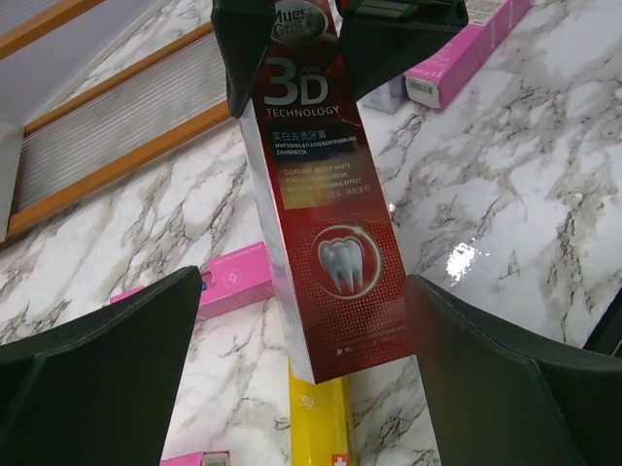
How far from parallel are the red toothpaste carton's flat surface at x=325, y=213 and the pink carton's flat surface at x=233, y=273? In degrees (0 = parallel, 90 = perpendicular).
31°
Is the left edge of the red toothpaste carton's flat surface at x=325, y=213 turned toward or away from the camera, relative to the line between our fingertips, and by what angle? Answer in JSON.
{"direction": "toward", "degrees": 14}
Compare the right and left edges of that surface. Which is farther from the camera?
Right
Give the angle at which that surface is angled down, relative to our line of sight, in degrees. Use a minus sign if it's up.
-20
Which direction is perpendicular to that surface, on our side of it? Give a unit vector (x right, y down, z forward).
(0.23, -0.29, -0.93)
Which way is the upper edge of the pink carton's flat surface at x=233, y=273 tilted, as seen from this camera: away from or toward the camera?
Away
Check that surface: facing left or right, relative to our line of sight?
Left
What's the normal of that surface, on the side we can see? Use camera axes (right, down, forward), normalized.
(-0.29, -0.42, -0.86)
